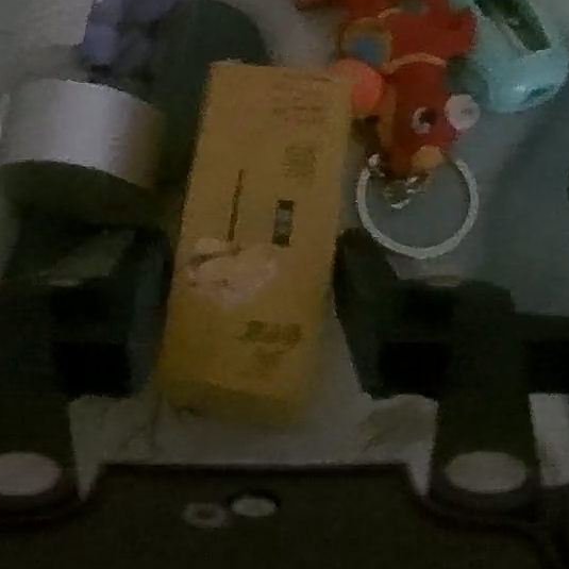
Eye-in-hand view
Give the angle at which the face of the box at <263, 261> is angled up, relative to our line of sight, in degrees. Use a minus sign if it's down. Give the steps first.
Normal (right, down, forward): [0.01, -0.28, -0.96]
Result: 18
